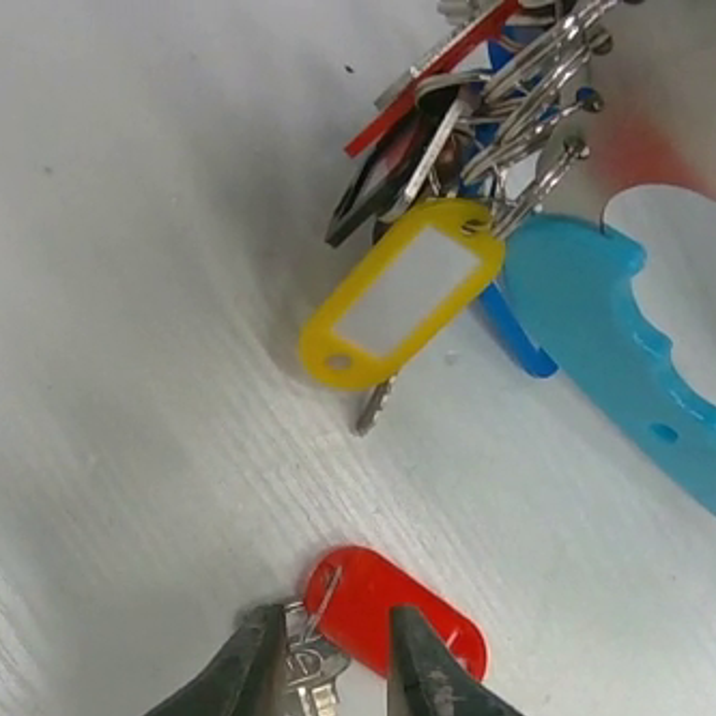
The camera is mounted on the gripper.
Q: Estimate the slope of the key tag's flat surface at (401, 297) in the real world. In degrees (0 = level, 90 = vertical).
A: 51°.
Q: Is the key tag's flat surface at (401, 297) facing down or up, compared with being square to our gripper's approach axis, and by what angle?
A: Down by 2°.
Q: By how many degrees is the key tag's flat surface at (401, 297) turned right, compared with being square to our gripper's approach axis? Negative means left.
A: -2
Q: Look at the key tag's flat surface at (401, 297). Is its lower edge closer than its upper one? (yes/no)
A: No.
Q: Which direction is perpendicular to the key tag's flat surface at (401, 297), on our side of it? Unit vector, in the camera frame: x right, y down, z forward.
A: x=-0.01, y=0.66, z=-0.75
